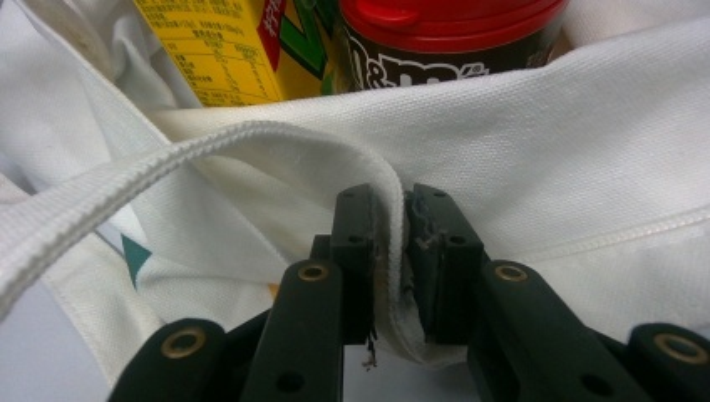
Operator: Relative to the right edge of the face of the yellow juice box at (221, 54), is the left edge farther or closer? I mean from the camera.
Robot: Farther
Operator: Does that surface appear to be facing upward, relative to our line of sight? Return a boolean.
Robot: False
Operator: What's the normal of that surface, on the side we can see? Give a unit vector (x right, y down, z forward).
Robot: (-0.41, 0.77, -0.49)
